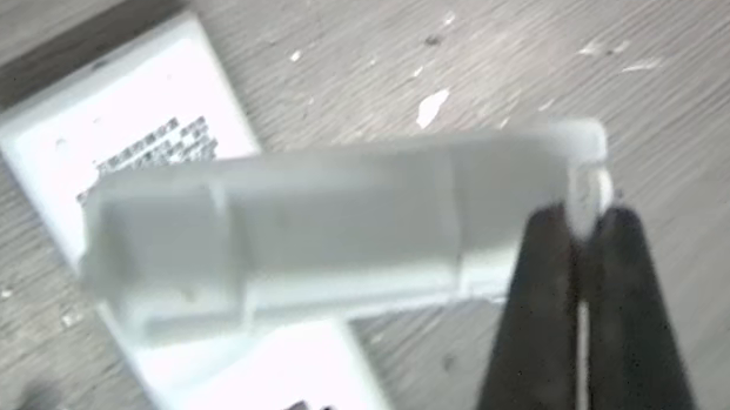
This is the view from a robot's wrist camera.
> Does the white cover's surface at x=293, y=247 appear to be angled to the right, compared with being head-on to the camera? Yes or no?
no
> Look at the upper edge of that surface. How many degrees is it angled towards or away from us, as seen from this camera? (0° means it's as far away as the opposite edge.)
45 deg towards
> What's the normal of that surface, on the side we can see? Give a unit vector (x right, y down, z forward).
x=-0.08, y=0.67, z=-0.74
